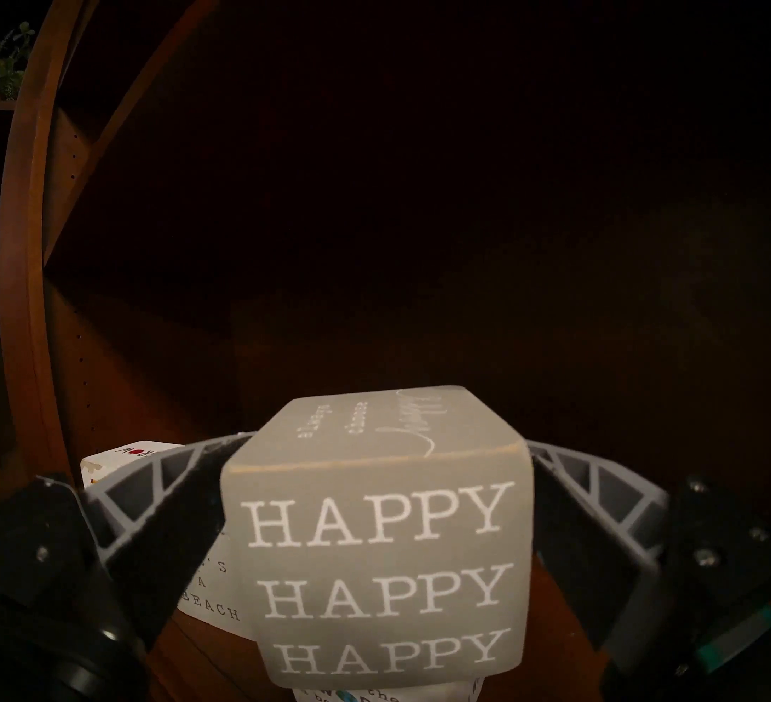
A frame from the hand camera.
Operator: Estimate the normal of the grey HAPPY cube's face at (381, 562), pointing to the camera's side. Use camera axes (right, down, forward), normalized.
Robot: x=0.02, y=0.06, z=-1.00
